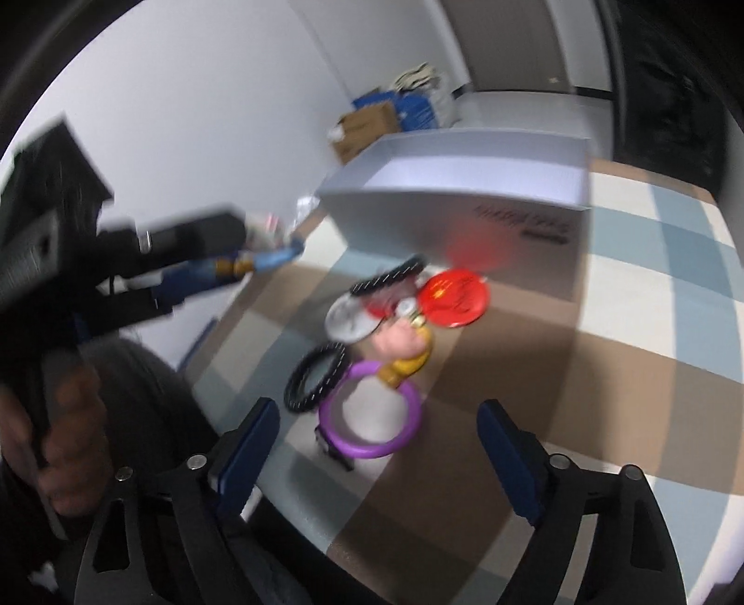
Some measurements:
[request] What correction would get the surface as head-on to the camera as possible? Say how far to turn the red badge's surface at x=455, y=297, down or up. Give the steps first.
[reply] Normal (right, down, forward): [-0.34, -0.55, -0.76]
Result: Turn it down by 35 degrees
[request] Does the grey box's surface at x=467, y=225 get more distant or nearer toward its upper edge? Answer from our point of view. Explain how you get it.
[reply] Normal (right, down, forward): [-0.56, 0.75, -0.36]
Result: Nearer
